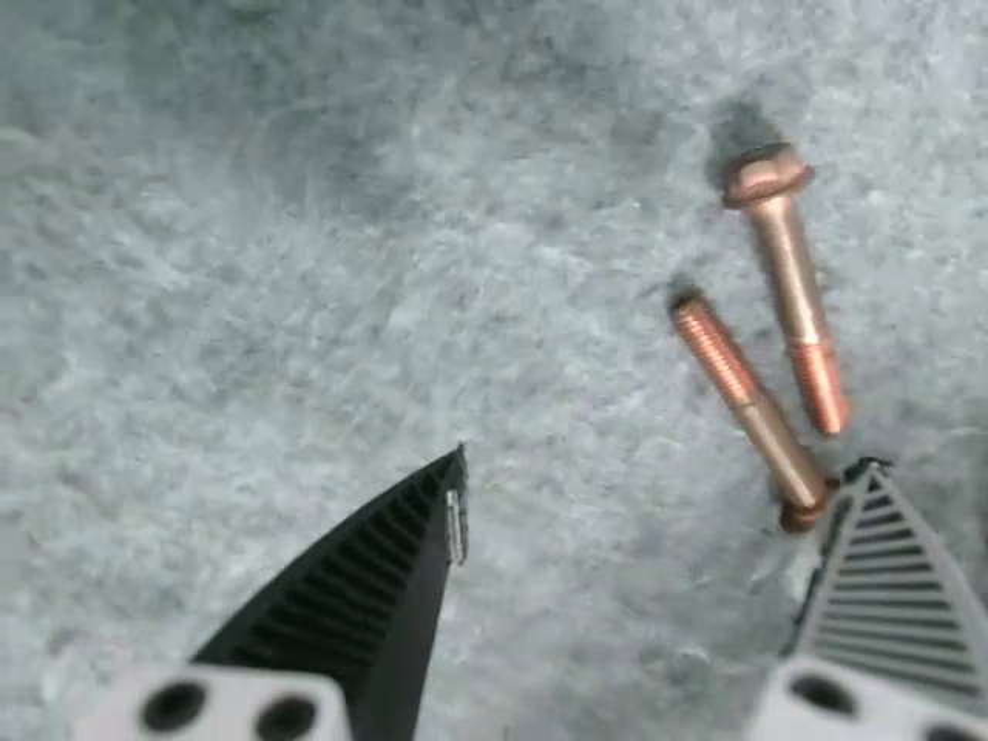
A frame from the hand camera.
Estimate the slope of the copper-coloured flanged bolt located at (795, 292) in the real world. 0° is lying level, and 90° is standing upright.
5°.
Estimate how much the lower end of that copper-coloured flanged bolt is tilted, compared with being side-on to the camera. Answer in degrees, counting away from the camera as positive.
24
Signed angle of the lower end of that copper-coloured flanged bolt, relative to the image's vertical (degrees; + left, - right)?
-15
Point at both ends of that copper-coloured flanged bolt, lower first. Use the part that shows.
(834, 434) and (756, 150)
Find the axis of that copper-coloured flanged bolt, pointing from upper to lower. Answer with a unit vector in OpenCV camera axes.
x=0.39, y=0.85, z=0.35
